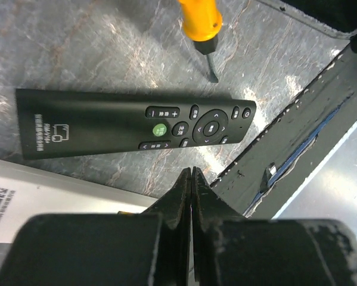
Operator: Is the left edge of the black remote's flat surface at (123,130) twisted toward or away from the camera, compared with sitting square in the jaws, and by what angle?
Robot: toward by 28°
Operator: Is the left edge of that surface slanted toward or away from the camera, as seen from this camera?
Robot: toward
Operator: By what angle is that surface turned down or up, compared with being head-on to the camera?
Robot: down by 32°
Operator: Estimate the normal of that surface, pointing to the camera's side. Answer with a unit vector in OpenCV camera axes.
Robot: x=0.43, y=0.56, z=-0.71
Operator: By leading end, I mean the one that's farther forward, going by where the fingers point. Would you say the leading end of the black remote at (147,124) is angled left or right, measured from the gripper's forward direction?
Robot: right
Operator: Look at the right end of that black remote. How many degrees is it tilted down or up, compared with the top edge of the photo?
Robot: up by 1°
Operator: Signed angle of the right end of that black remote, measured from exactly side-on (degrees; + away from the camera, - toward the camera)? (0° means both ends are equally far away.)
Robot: 27
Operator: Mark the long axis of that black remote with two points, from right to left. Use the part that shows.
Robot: (255,123) and (18,125)
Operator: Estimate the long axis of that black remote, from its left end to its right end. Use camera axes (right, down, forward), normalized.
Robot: x=0.87, y=-0.05, z=0.48
